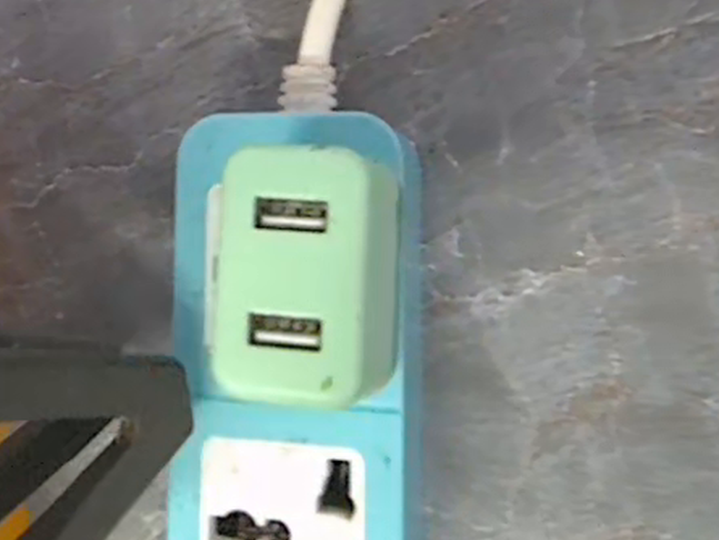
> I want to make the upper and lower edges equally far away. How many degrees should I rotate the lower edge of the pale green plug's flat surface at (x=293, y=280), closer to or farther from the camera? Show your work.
Normal (right, down, forward): [-0.16, 0.00, -0.99]
Result: Turn it 1° closer to the camera.
